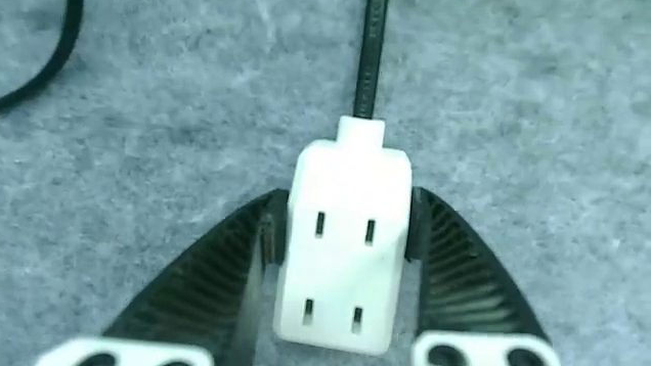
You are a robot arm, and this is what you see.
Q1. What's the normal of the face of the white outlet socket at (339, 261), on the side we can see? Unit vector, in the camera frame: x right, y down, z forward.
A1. x=-0.11, y=0.21, z=-0.97

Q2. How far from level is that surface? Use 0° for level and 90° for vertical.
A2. 4 degrees.

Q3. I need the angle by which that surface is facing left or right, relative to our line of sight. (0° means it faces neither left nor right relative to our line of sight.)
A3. 5 degrees left.

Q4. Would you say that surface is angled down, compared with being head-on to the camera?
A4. Yes.

